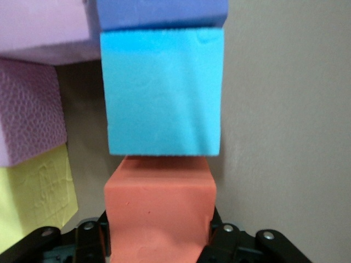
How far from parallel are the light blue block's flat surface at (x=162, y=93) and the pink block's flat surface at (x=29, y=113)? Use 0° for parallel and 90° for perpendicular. 87°.
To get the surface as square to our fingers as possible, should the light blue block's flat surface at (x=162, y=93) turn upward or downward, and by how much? Turn it upward by 7°.
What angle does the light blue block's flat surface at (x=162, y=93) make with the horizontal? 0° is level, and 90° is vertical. 0°.
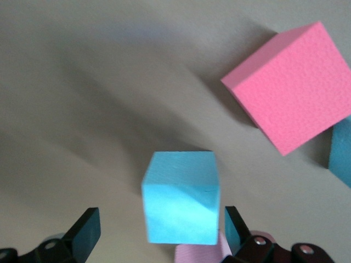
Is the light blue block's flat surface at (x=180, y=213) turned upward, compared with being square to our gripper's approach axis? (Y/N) N
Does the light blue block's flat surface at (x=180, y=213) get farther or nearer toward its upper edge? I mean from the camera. Nearer.
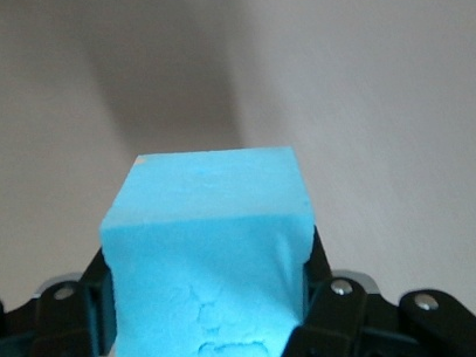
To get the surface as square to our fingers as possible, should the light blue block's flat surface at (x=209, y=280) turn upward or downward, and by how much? Turn it downward by 1°.
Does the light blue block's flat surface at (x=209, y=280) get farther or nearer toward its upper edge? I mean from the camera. Nearer.
